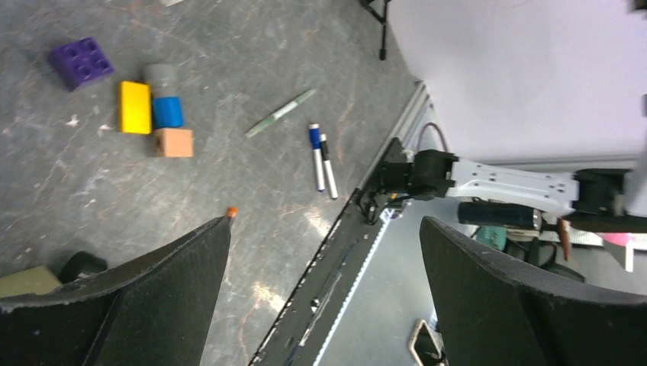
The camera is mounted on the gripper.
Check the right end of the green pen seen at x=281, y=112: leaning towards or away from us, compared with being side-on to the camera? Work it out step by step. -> Ends: right x=315, y=89; left x=246, y=136
Axis, left to right (right, down, forward): [0.57, -0.57, 0.60]
Result: away
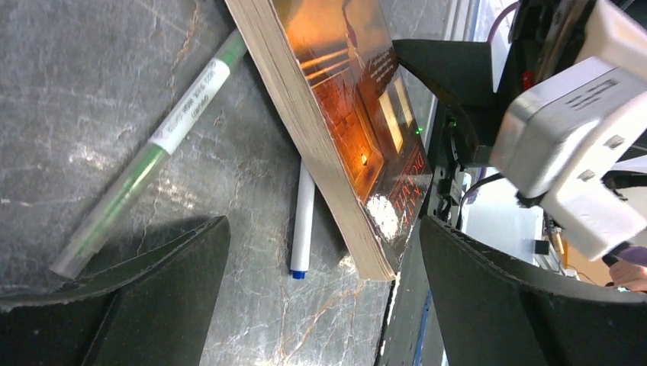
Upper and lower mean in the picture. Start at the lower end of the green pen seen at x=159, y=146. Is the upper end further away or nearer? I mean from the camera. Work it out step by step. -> Ends: upper x=244, y=37; lower x=60, y=275
Axis, lower to upper (right, down, forward): [0.41, -0.82, 0.39]
Result: further away
